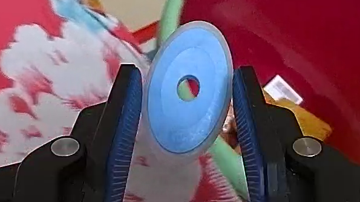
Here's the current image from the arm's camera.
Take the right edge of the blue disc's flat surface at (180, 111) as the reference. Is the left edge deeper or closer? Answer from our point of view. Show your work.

Normal (right, down, forward): [-0.16, -0.29, -0.94]
Result: deeper

